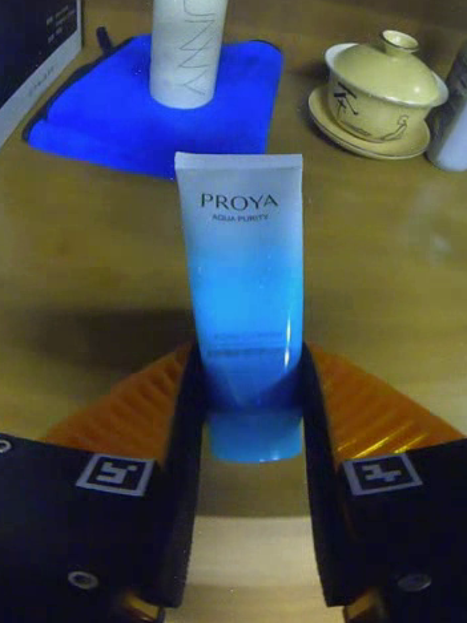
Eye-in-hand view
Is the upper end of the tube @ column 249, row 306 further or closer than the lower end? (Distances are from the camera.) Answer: closer
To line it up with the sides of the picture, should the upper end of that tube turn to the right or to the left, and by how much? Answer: turn it to the right by 4 deg
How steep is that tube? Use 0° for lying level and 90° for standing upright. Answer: 47 deg
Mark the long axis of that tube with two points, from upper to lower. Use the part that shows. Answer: column 239, row 150 and column 261, row 461
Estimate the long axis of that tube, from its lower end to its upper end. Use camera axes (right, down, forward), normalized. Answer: x=-0.06, y=-0.91, z=-0.41
